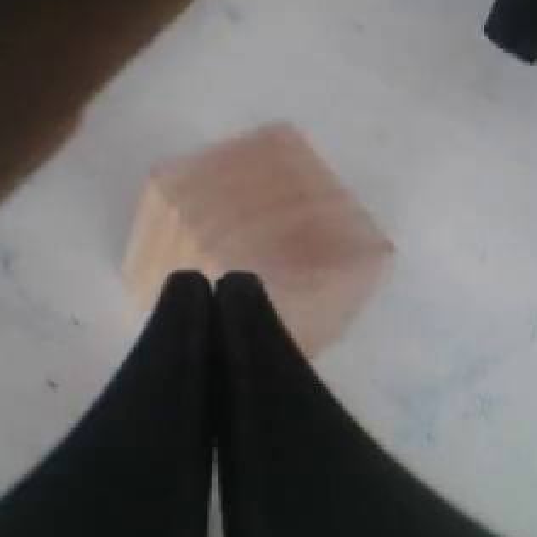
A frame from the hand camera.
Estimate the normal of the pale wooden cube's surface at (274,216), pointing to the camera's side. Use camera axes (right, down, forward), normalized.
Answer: [0.25, -0.53, -0.81]
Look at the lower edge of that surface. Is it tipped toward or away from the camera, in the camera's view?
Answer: Toward
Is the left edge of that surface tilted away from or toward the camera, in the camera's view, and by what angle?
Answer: Toward by 19°
